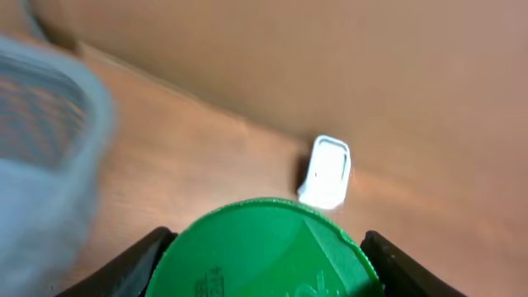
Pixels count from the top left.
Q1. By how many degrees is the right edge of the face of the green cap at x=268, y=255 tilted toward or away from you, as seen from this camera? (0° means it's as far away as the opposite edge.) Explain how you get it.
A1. Normal (right, down, forward): x=-0.04, y=-0.32, z=-0.95
Result: toward by 1°

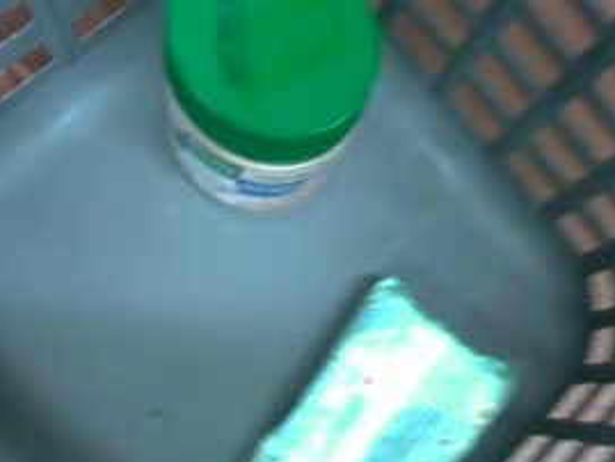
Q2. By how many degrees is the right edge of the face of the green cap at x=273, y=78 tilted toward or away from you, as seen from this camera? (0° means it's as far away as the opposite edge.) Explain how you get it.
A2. Normal (right, down, forward): x=0.13, y=-0.20, z=-0.97
Result: away by 6°

